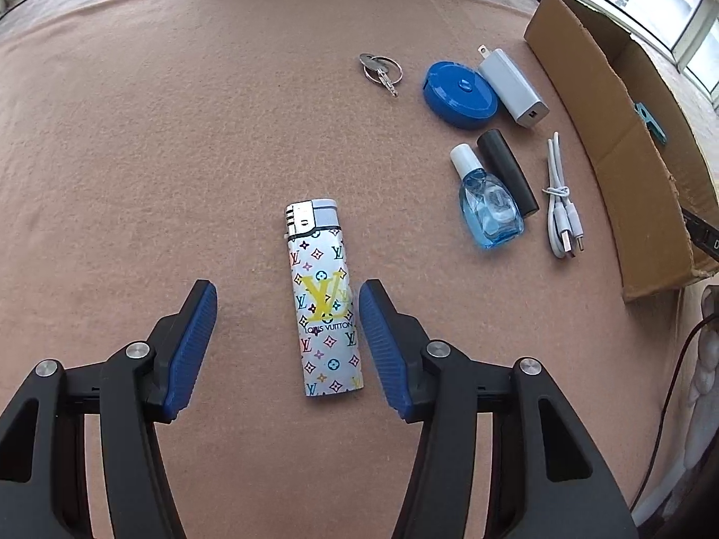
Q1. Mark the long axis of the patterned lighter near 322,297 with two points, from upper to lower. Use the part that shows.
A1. 311,200 and 332,394

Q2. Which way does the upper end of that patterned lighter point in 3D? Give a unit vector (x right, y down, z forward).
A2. x=-0.15, y=-0.98, z=0.15

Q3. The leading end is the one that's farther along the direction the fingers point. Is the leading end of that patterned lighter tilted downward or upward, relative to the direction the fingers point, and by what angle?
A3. 53 deg upward

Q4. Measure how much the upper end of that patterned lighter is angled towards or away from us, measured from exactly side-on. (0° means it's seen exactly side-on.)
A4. 5 deg away from us

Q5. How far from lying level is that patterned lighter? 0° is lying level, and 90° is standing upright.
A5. 4 deg

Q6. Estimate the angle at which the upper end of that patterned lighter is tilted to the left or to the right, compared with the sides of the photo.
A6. 6 deg to the left

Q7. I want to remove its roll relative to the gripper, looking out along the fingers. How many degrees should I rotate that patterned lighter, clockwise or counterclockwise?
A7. turn it 6 deg clockwise

